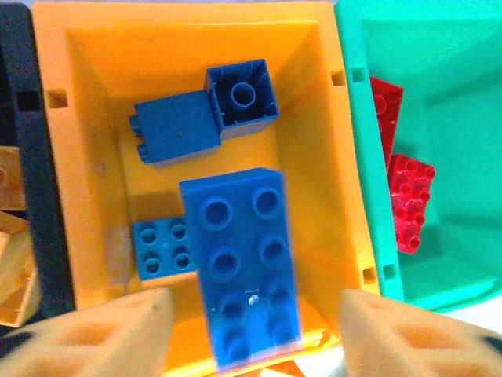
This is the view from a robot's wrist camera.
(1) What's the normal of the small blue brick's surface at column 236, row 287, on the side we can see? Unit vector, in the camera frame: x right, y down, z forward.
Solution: (0.23, 0.11, -0.97)
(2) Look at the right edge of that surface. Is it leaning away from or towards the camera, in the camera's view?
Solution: Away.
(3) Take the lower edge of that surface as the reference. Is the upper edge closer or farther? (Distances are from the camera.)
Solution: Closer.
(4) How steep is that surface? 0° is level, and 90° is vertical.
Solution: 8 deg.
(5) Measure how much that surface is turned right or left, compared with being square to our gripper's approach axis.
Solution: Right by 15 deg.
